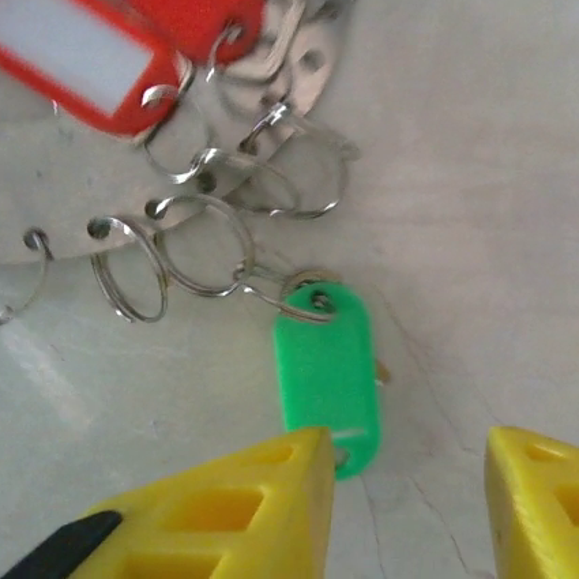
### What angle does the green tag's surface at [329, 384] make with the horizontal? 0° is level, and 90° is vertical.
4°

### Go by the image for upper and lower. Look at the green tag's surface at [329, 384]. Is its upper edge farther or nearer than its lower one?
nearer

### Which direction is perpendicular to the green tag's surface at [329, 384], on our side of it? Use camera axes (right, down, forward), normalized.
[0.02, 0.11, -0.99]

